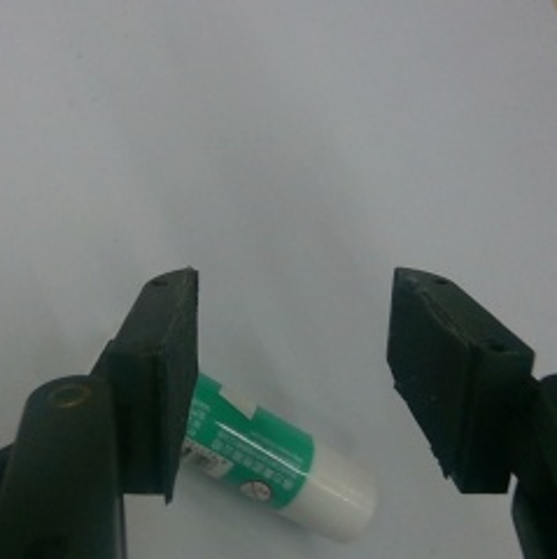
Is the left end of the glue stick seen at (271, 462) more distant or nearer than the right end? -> nearer
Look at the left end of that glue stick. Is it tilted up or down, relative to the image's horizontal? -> up
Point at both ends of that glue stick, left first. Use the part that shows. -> (180, 411) and (370, 516)
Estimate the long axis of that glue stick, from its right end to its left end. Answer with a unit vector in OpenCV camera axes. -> (-0.81, -0.53, -0.25)
